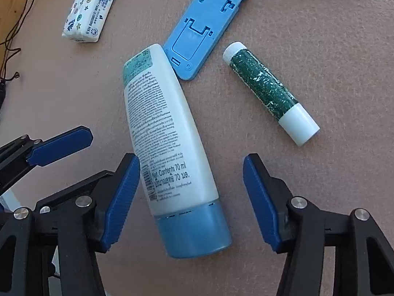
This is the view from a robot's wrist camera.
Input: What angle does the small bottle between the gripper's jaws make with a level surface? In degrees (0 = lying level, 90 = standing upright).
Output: 1°
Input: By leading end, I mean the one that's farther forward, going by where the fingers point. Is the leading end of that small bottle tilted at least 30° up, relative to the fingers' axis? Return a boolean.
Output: true
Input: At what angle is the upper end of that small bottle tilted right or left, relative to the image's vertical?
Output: 16° left
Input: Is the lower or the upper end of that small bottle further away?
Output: upper
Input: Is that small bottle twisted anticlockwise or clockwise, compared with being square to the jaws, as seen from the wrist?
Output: anticlockwise
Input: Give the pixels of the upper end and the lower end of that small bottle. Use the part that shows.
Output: column 143, row 47 and column 203, row 256
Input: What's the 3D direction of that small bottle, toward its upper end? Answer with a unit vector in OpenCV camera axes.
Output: (-0.30, -0.94, 0.17)
